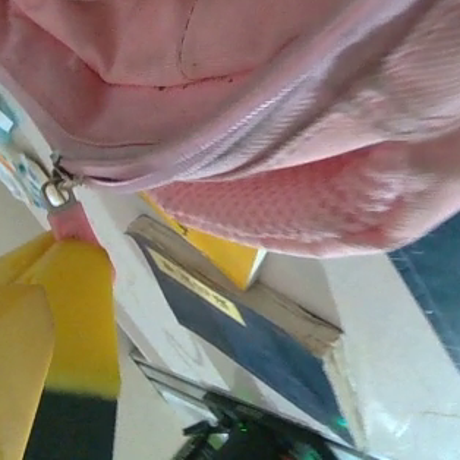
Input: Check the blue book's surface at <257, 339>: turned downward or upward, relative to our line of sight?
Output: down
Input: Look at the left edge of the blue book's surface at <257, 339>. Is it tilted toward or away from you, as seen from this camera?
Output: away
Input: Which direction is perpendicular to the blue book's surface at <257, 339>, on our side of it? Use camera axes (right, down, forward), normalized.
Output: (-0.66, 0.66, -0.36)
